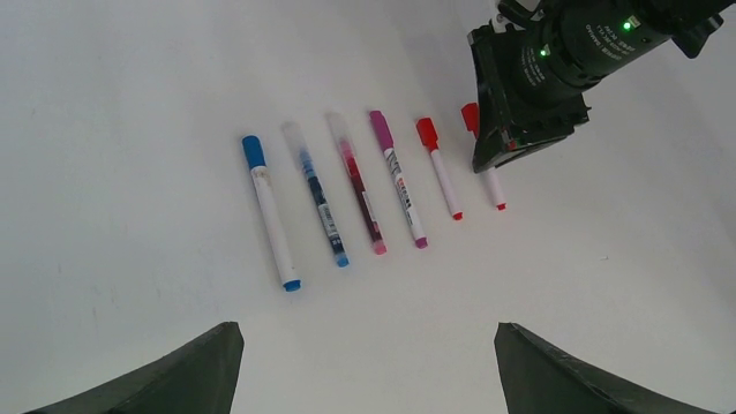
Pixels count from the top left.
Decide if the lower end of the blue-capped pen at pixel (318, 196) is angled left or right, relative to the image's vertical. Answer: Right.
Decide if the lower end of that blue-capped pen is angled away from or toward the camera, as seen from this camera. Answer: Toward.
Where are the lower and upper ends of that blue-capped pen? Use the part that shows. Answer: (345, 266) and (289, 122)
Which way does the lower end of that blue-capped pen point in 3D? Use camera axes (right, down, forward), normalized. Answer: x=0.36, y=0.86, z=-0.37
